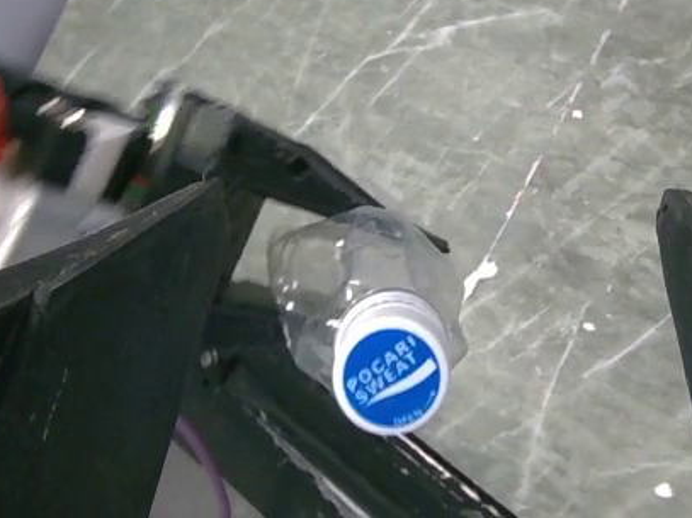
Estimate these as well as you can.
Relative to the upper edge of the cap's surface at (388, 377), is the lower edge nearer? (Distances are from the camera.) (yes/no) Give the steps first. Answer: Normal (right, down, forward): x=-0.10, y=0.10, z=-0.99
Result: no
